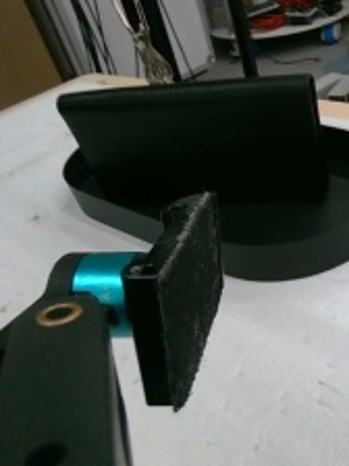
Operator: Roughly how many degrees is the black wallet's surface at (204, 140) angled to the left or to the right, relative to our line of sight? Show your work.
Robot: Normal (right, down, forward): [-0.36, 0.65, -0.67]
Result: 22 deg left
